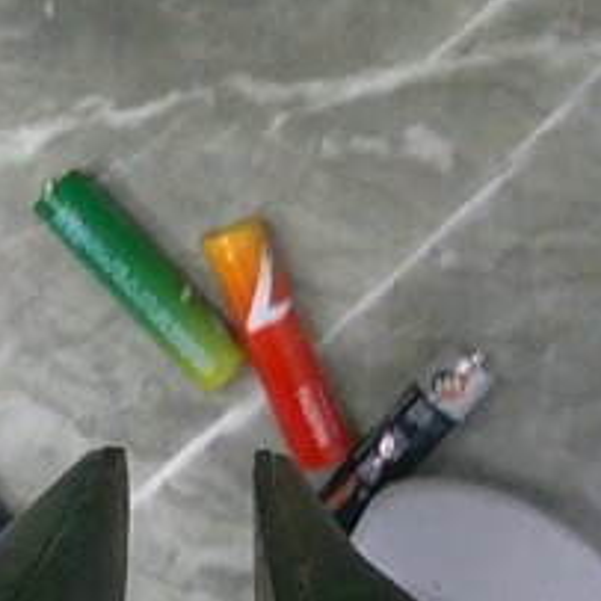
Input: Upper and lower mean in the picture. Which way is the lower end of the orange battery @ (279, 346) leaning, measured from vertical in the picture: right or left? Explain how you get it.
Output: Ends: lower (327, 467); upper (232, 226)
Result: Right.
